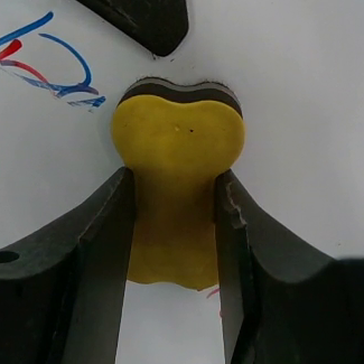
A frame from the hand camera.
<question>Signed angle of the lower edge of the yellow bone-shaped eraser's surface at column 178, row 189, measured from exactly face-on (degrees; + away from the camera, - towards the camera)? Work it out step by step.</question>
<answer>Normal (right, down, forward): [-0.04, 0.47, -0.88]
Result: 29</answer>
